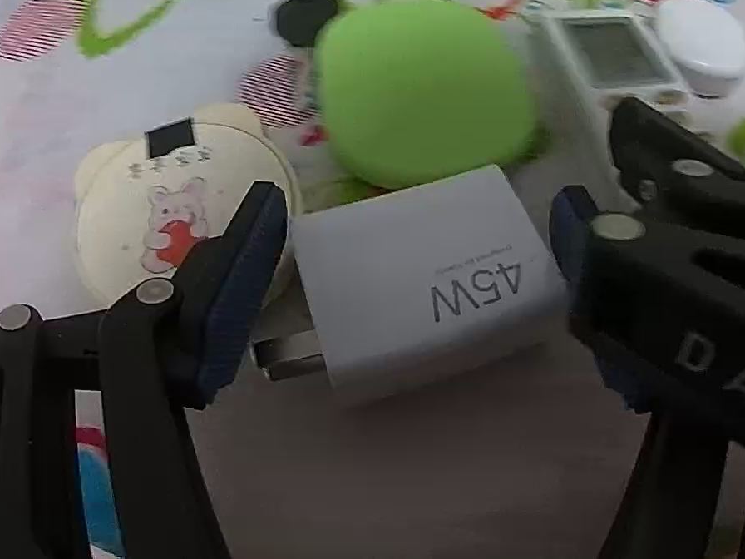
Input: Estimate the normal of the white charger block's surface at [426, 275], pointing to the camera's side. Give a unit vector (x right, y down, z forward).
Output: (-0.07, -0.43, -0.90)
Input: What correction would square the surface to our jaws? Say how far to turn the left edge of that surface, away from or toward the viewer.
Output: turn it toward the viewer by 1 degree
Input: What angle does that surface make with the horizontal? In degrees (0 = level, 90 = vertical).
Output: 2 degrees
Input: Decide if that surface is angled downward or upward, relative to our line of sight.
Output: up
